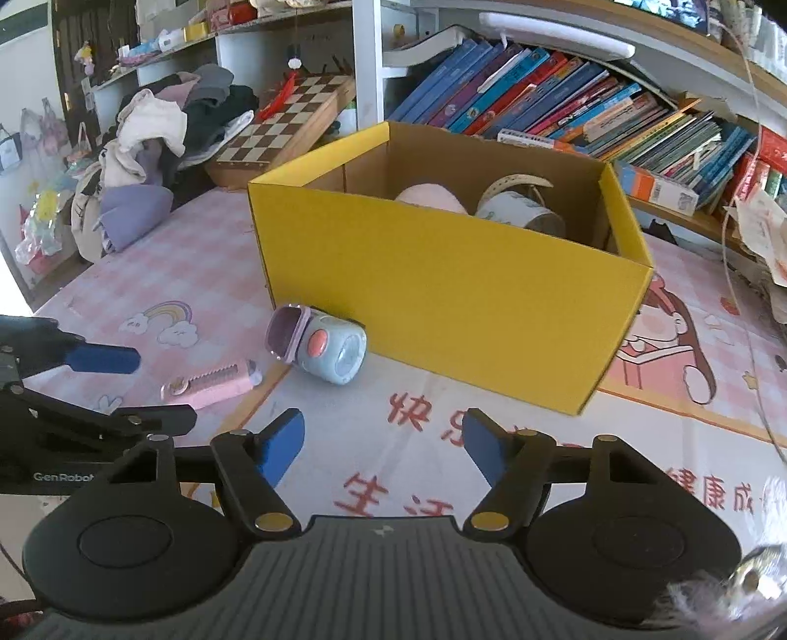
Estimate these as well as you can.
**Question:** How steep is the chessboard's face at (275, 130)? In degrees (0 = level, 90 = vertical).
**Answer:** 25°

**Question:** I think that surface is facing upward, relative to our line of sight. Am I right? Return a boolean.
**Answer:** True

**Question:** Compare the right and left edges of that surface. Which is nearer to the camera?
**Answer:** Right

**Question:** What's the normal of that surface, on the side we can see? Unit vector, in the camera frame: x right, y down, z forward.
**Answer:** [-0.17, -0.42, -0.89]

